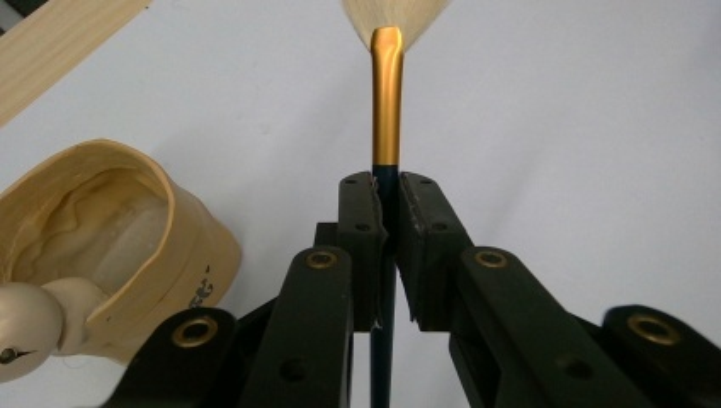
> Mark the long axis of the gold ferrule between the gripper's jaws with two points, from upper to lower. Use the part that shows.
(388,27) and (385,164)
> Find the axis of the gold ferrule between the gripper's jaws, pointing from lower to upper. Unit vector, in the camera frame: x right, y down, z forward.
x=0.00, y=-0.97, z=-0.23
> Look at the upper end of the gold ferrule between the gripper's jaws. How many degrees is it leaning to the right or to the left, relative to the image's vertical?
1 degree right
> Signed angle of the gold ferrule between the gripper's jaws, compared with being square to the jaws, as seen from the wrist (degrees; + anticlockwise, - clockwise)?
0
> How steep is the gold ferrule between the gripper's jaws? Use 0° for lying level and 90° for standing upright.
33 degrees
